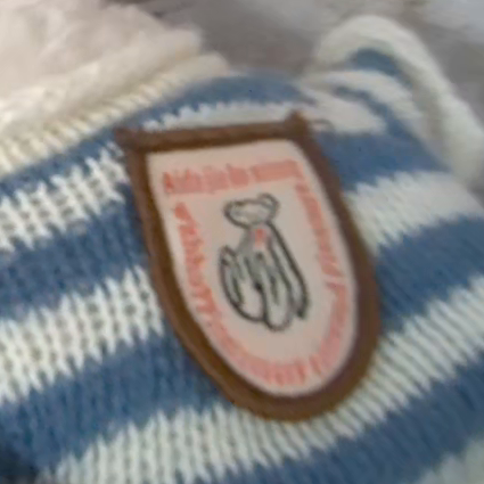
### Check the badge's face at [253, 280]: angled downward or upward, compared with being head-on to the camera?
up

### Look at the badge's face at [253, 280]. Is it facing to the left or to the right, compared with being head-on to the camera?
right

